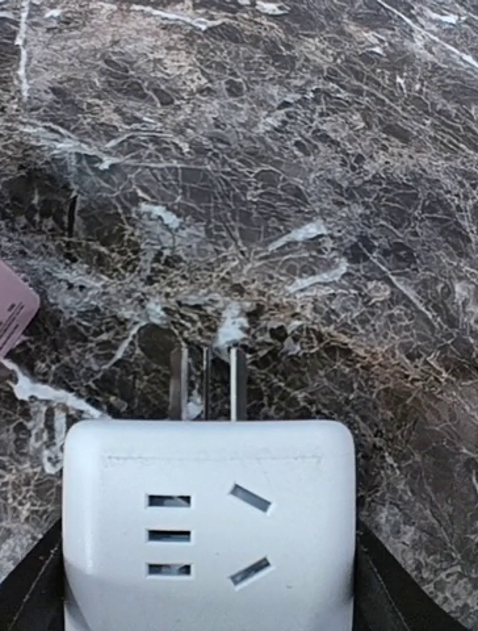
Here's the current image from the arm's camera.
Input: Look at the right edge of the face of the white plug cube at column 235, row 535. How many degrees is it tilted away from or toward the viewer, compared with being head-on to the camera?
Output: 5° away
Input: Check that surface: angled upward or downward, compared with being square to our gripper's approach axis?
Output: Up
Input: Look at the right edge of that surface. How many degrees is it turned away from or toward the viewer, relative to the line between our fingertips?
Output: 2° away
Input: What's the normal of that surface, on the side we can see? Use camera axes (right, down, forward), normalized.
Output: [0.10, -0.24, -0.96]
